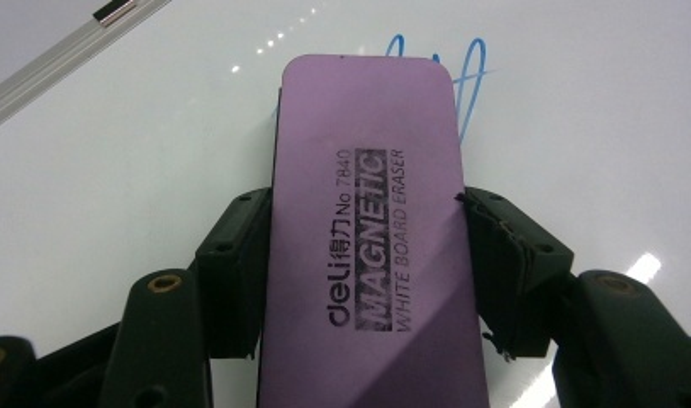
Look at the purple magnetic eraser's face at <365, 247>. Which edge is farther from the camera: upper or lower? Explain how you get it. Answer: Normal (right, down, forward): x=0.03, y=-0.33, z=-0.94
Result: the upper edge
